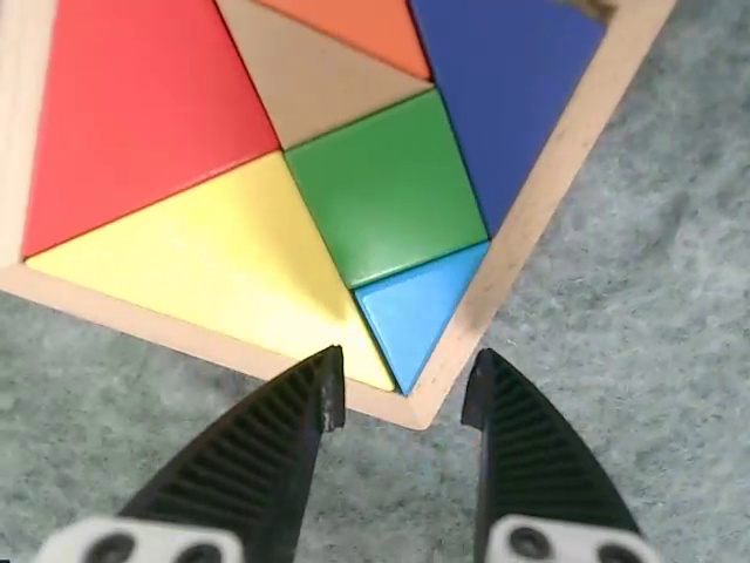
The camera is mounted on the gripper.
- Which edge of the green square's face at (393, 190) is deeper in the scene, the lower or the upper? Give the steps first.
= Normal (right, down, forward): [-0.03, 0.43, -0.90]
Result: The lower edge
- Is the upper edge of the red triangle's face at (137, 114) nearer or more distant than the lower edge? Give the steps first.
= Normal (right, down, forward): [-0.03, 0.43, -0.90]
Result: Nearer
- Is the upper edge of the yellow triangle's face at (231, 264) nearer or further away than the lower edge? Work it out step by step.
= Normal (right, down, forward): [-0.03, 0.44, -0.90]
Result: Nearer
